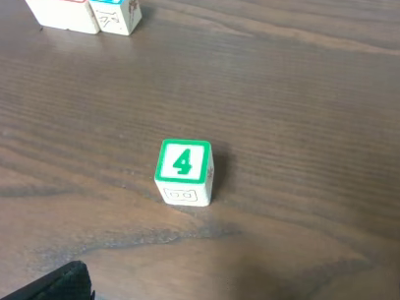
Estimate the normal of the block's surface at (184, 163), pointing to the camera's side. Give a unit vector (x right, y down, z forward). x=-0.12, y=-0.52, z=-0.85
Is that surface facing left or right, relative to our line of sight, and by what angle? Left by 11°
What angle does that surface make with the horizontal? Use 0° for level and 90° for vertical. 2°
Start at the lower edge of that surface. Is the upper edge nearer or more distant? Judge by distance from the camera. More distant
